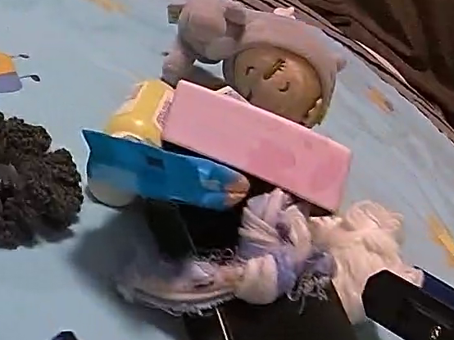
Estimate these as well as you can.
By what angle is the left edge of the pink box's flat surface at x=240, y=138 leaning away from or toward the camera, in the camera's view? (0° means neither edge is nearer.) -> 6 degrees toward
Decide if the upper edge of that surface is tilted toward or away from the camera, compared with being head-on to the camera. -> Away
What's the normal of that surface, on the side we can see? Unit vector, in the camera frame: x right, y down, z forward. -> x=0.07, y=-0.22, z=-0.97
